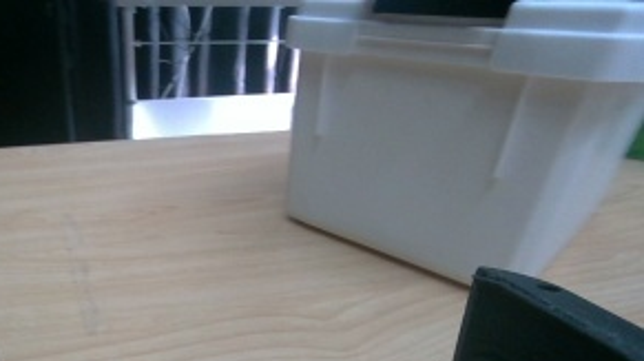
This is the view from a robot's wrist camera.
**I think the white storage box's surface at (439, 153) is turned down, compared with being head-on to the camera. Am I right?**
yes

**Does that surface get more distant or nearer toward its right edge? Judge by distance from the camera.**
nearer

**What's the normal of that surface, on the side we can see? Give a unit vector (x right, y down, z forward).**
[-0.49, 0.26, -0.83]

